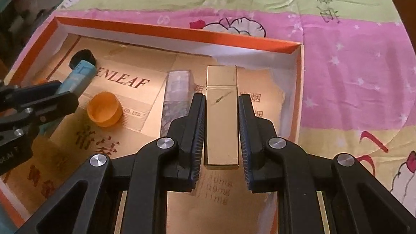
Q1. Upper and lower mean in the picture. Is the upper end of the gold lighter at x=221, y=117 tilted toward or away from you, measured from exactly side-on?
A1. away from me

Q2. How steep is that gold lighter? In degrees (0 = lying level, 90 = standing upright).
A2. 5°

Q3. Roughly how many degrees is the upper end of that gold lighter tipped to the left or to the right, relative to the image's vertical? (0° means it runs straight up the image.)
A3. 0°

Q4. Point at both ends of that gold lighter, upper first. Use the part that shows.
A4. x=221, y=66 and x=221, y=168

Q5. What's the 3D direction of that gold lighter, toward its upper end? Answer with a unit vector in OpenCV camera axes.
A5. (0.03, -0.95, 0.30)

